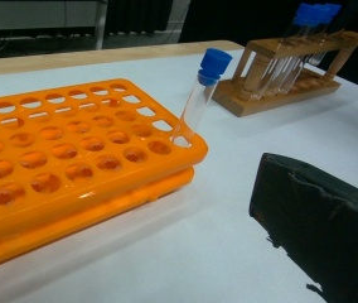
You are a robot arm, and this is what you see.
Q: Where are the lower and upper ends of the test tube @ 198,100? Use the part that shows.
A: 179,145 and 220,50
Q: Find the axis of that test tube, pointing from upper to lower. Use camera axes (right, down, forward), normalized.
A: x=-0.32, y=0.75, z=0.58
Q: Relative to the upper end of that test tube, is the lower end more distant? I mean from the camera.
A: yes
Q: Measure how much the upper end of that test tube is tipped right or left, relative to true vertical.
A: 1° right
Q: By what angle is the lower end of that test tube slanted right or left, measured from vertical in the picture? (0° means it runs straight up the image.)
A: 24° left
